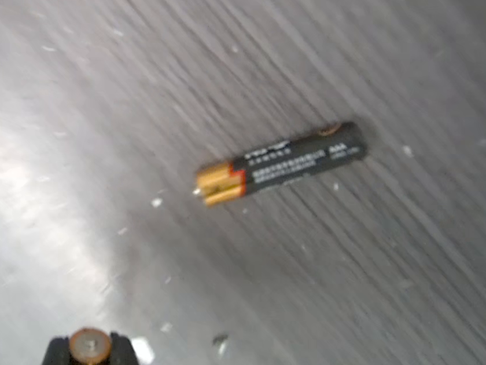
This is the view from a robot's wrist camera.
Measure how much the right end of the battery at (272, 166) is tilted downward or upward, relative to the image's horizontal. 17 degrees up
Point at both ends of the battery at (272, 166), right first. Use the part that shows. (364, 138) and (195, 190)
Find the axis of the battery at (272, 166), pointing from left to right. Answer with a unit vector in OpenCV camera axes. [0.95, -0.31, 0.06]
